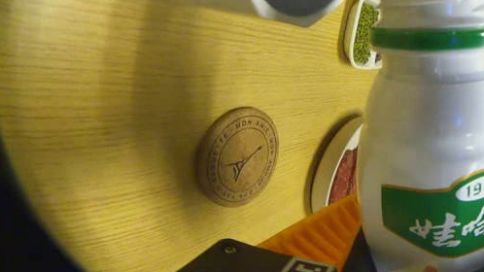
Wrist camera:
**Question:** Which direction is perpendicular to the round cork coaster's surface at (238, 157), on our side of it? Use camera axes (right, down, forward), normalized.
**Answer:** x=0.72, y=0.18, z=-0.67

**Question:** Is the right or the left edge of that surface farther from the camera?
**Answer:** right

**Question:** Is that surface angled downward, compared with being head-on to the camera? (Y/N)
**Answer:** Y

